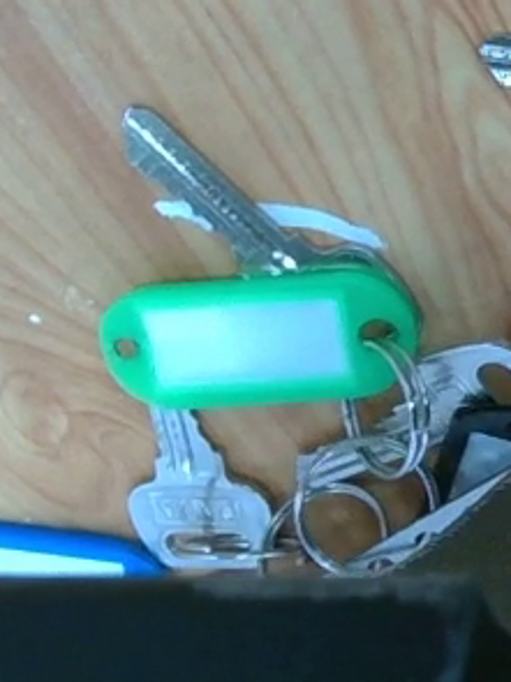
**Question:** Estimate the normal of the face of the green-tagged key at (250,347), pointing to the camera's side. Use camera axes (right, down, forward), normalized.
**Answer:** [-0.24, 0.47, -0.85]

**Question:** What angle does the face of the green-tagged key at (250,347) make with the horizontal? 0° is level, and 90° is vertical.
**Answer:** 5 degrees

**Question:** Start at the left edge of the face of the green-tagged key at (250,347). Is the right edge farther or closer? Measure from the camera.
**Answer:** closer

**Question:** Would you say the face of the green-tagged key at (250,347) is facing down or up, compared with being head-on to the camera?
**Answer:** down

